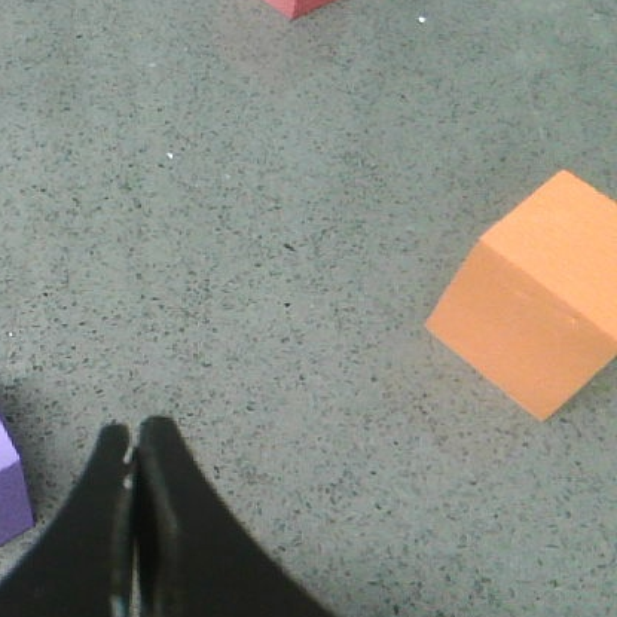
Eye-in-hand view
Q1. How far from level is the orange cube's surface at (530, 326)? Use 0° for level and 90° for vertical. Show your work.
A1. Normal (right, down, forward): (-0.65, 0.51, -0.56)
Up: (0.23, -0.56, -0.80)
Result: 89 degrees.

